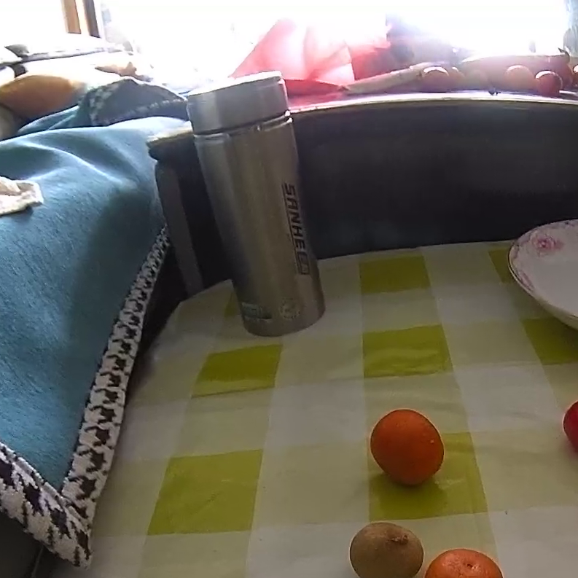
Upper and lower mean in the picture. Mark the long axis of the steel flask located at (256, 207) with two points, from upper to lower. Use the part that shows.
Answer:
(225, 83) and (289, 333)
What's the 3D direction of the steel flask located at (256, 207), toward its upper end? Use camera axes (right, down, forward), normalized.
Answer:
[-0.23, -0.88, -0.41]
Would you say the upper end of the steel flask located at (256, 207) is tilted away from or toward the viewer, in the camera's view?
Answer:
Toward
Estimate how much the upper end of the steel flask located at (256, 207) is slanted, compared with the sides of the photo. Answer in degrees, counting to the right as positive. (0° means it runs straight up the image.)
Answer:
-14
